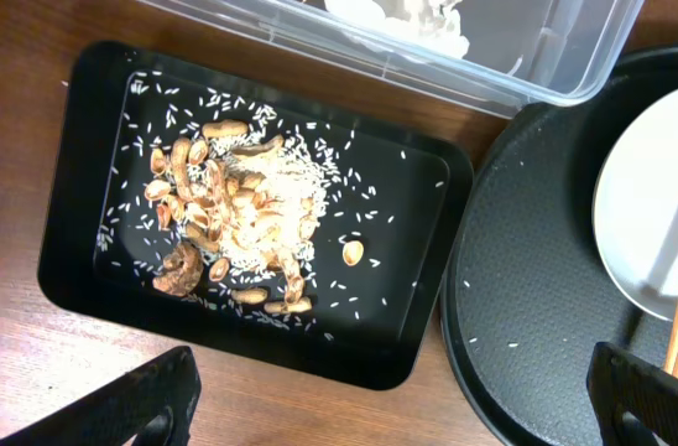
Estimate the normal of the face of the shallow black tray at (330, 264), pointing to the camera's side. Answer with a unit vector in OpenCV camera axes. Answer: x=-0.10, y=0.15, z=-0.98
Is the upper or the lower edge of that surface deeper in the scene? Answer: The lower edge
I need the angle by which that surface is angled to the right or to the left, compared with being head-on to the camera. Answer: 7 degrees to the left
